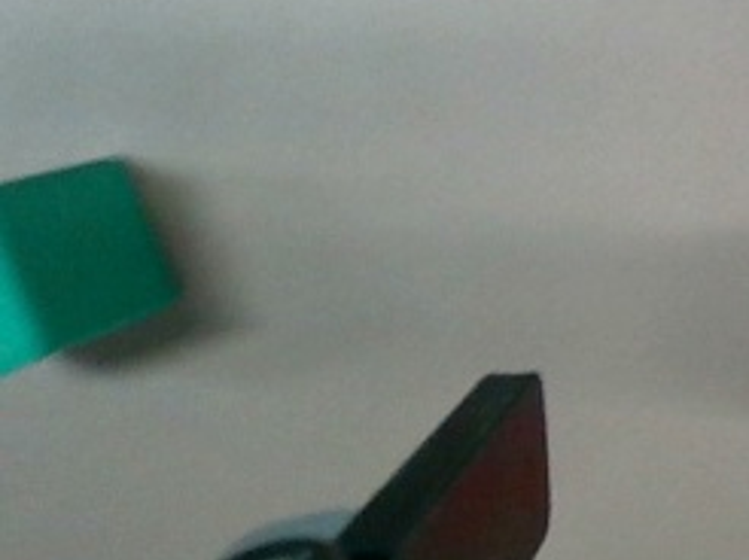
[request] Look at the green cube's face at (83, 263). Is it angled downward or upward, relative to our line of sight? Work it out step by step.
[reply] Normal (right, down, forward): (0.73, -0.28, -0.62)
Result: Upward
